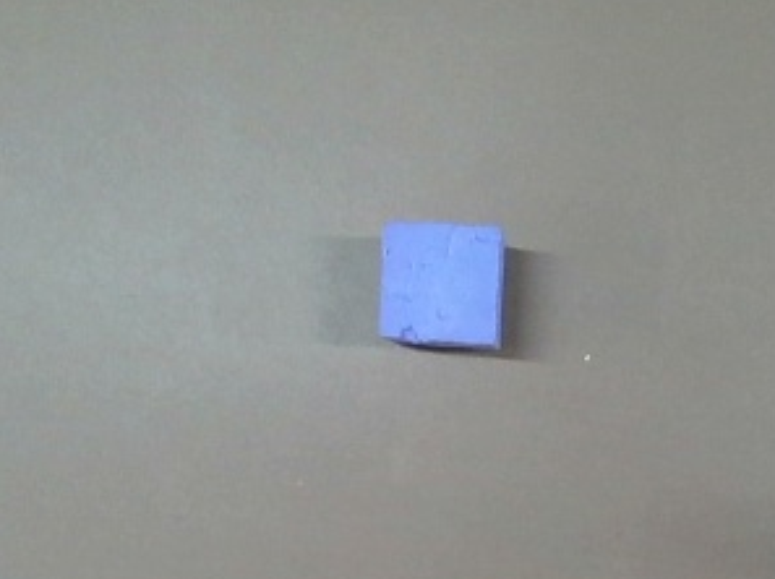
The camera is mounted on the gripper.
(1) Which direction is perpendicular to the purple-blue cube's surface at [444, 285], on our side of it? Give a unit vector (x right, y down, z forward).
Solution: (-0.15, -0.07, -0.99)
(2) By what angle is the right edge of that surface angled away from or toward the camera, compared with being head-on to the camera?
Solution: 6 degrees toward
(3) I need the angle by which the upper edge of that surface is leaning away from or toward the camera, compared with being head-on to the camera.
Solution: 5 degrees away
